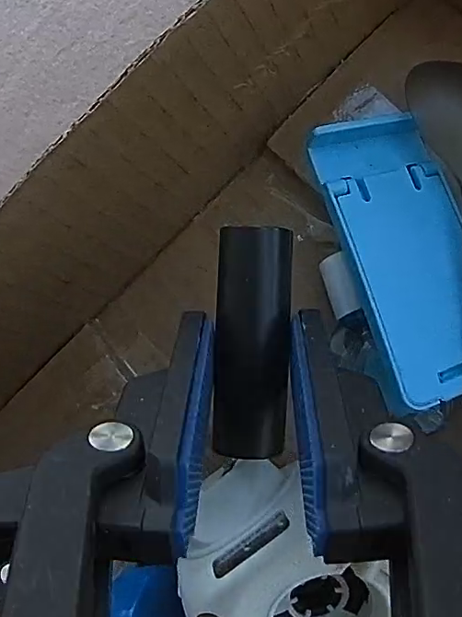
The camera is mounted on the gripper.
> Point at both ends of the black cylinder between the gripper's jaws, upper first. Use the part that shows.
column 260, row 227 and column 245, row 458
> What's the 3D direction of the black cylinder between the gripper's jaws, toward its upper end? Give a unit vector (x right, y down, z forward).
(0.07, -1.00, 0.01)
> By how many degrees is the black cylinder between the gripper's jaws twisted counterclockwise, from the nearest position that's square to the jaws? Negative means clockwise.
-4
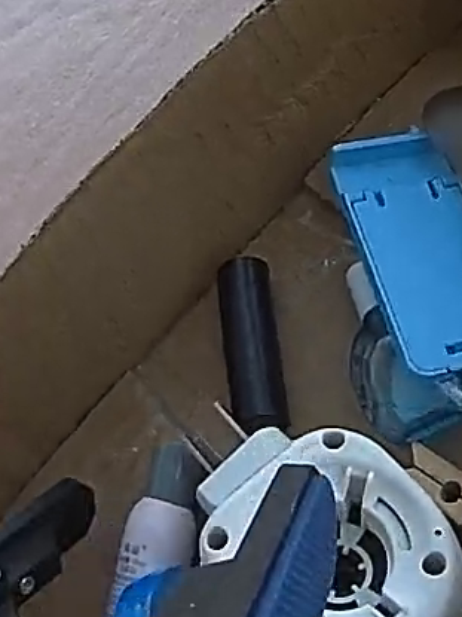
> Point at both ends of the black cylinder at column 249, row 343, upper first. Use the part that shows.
column 240, row 255 and column 259, row 432
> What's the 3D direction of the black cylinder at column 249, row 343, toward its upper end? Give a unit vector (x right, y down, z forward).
(-0.08, -0.90, 0.44)
